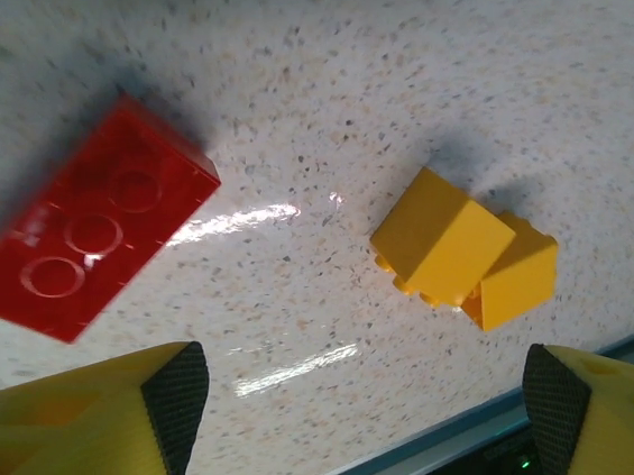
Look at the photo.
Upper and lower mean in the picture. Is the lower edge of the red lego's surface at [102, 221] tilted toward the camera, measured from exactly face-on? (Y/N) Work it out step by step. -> Normal (right, down, forward): [0.29, 0.45, -0.85]
Result: N
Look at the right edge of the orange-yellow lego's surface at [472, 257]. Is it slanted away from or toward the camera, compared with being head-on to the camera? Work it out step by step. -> Normal (right, down, forward): [0.31, 0.49, -0.82]
Result: Away
